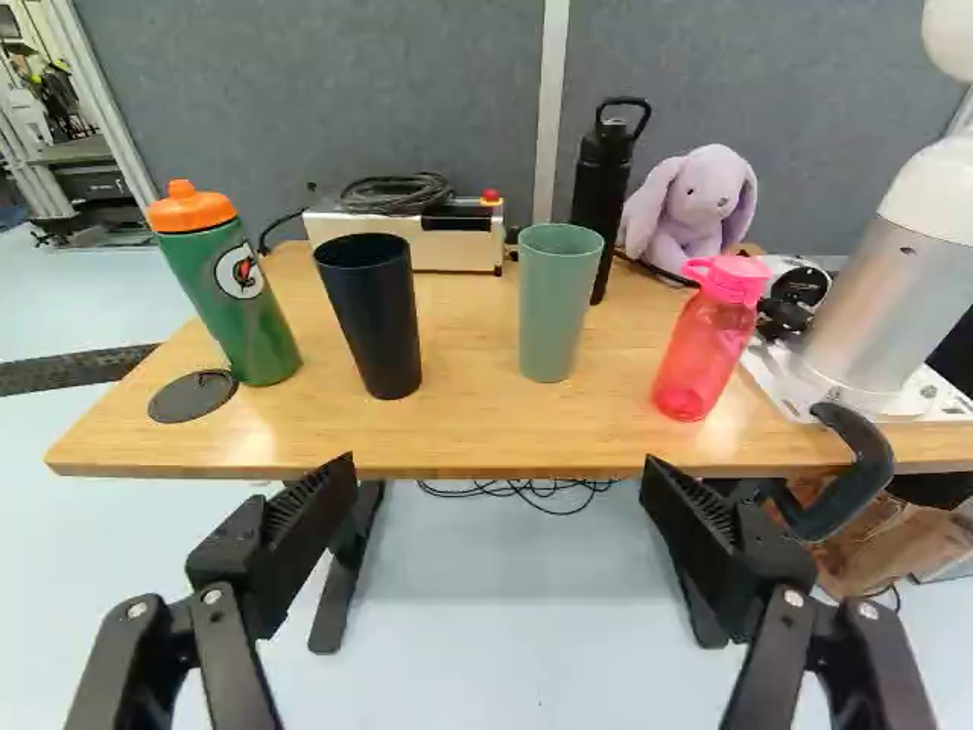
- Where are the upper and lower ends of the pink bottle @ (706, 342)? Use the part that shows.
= (744, 256) and (672, 418)
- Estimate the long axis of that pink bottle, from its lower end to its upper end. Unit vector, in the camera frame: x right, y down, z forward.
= (0.02, -0.82, -0.57)
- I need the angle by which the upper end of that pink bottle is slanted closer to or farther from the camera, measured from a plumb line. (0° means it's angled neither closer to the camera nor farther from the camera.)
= 5° farther
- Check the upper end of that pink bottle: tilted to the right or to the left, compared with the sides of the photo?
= right
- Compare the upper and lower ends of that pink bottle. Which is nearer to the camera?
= upper
